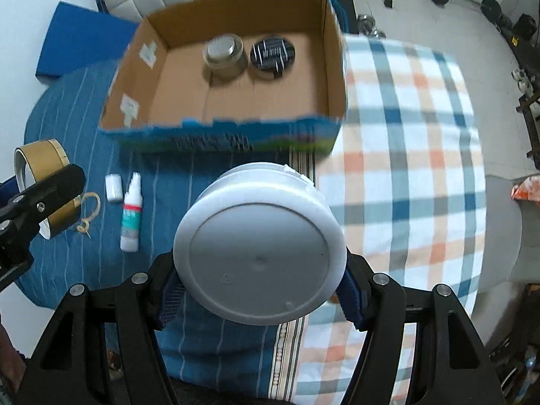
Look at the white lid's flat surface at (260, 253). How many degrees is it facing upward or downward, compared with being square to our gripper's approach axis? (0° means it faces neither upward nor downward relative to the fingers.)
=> Up by 4 degrees.
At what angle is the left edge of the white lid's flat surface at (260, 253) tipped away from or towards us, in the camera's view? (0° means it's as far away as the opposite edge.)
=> Away by 4 degrees.
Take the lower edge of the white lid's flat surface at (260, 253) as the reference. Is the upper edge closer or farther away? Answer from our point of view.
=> Closer.
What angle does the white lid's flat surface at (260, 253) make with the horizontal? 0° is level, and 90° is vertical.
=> 25 degrees.
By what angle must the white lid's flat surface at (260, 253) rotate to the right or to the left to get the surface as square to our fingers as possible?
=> Turn it right by 3 degrees.
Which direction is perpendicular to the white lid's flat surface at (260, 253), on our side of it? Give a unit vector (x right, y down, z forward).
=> (-0.01, 0.32, -0.95)
